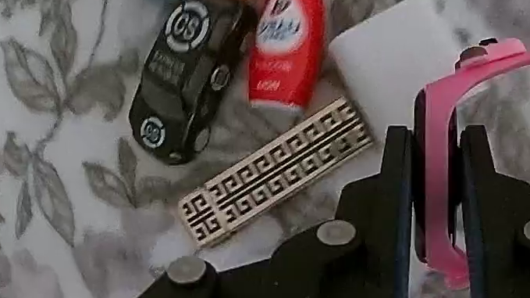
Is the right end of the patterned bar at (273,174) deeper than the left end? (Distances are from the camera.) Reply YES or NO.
NO
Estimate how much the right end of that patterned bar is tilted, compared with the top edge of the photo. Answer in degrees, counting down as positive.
-33
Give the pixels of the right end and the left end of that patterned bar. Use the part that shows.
(360,116) and (187,229)
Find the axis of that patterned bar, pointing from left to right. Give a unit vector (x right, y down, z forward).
[0.81, -0.54, -0.21]
